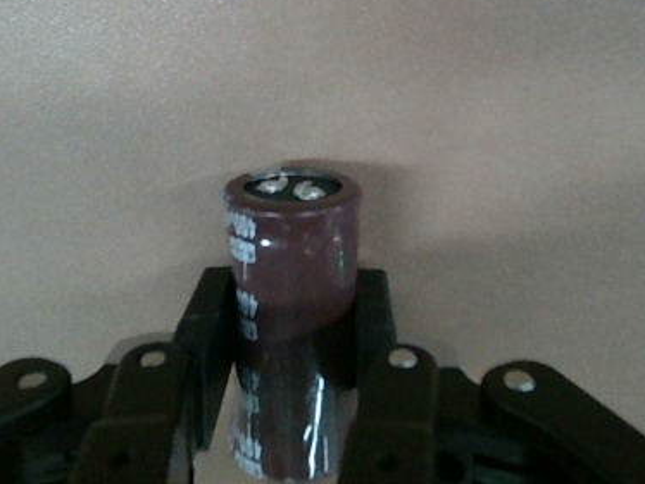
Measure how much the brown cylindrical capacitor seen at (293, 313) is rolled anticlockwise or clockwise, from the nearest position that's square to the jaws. 2 degrees clockwise
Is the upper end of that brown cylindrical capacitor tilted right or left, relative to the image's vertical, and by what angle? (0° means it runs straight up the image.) 0 degrees
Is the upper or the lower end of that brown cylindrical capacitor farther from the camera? lower
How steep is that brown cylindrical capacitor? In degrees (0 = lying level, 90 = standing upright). 3 degrees
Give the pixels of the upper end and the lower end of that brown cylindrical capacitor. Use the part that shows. (294, 167) and (293, 480)
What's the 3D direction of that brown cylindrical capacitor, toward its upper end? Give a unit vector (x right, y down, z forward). x=0.01, y=-0.95, z=-0.31
